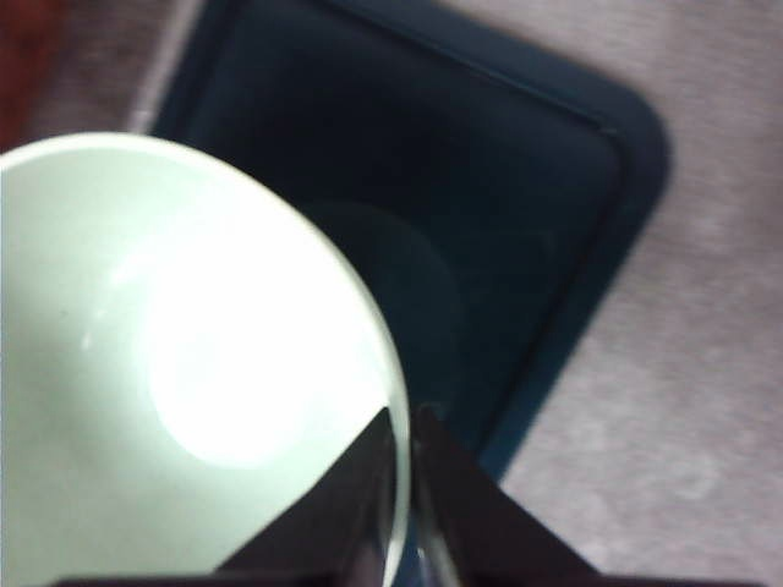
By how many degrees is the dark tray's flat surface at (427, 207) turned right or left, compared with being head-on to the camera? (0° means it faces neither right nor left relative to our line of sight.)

8° left

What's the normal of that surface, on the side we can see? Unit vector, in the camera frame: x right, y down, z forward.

(-0.20, 0.07, -0.98)

